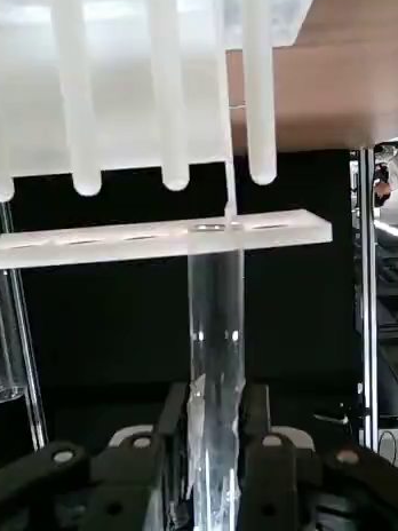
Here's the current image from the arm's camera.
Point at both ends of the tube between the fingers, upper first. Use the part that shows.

<218, 249> and <212, 530>

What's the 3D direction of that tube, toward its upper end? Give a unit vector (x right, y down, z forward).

[0.02, -1.00, -0.01]

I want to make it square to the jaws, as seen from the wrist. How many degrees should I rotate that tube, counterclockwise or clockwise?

turn it counterclockwise by 1°

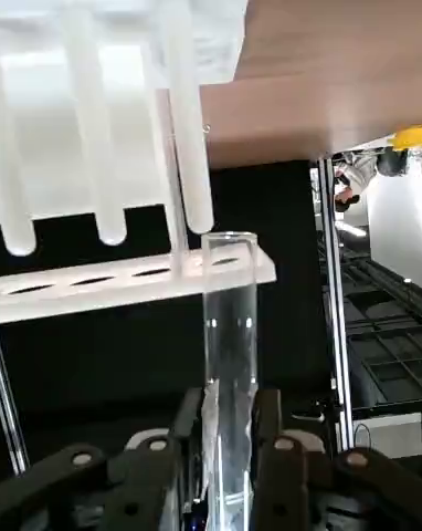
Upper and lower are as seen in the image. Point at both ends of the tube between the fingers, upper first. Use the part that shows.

<231, 232> and <226, 530>

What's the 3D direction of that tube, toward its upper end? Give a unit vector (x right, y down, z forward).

[0.01, -0.99, -0.10]

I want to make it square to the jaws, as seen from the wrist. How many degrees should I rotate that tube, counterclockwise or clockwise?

turn it counterclockwise by 2°

